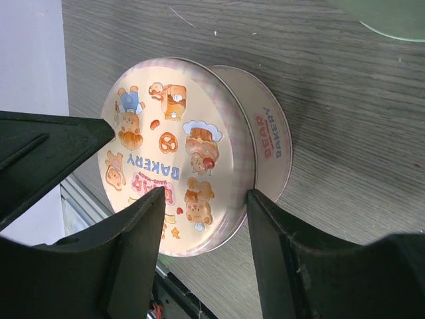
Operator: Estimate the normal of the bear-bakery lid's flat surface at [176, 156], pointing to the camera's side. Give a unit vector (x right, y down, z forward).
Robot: [-0.54, 0.13, -0.83]
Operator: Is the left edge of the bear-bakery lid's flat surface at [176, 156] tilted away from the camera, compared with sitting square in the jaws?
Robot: yes
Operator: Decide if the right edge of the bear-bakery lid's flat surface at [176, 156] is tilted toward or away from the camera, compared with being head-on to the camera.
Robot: toward
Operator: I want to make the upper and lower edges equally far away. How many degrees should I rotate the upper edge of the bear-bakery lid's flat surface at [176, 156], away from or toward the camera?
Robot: turn it away from the camera by 9 degrees
